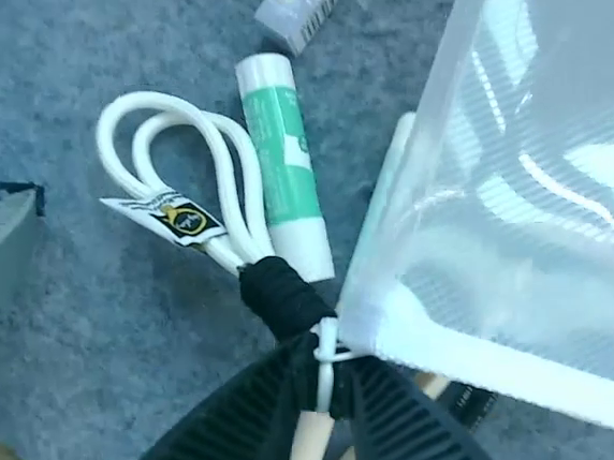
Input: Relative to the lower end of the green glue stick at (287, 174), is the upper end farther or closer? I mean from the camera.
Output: farther
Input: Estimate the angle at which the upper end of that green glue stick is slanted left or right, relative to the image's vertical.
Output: 12° left
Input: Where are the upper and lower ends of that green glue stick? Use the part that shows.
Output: (260, 54) and (310, 282)
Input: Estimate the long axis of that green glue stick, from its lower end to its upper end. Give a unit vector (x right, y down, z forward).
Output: x=-0.21, y=-0.95, z=0.22
